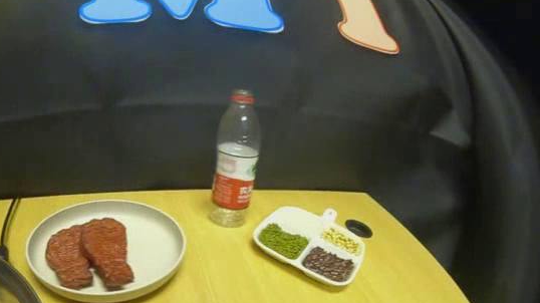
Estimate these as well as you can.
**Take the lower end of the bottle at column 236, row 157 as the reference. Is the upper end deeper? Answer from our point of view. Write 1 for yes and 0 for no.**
0

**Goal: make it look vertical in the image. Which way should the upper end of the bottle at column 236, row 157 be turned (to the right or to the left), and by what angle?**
turn it to the left by 7°

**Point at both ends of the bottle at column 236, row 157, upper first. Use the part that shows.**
column 241, row 89 and column 225, row 226

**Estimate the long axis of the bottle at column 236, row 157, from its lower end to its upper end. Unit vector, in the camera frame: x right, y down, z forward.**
(0.16, -0.98, -0.11)

